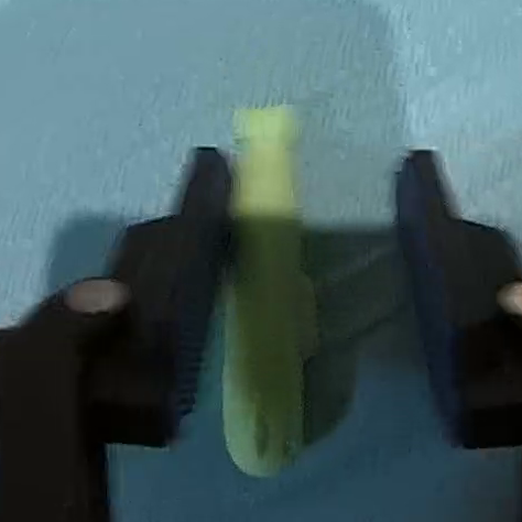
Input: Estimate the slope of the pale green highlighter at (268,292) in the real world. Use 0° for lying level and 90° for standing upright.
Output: 2 degrees
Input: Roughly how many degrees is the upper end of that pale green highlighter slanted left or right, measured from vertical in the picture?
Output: 0 degrees
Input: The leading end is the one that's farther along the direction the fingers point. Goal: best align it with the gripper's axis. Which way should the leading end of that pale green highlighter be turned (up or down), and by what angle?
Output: Turn it 43 degrees down
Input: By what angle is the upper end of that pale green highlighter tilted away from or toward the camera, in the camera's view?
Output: 7 degrees away
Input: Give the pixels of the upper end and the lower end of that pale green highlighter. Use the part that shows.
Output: (269,104) and (269,477)
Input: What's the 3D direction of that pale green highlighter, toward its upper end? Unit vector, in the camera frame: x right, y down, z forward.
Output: x=0.01, y=-0.99, z=0.16
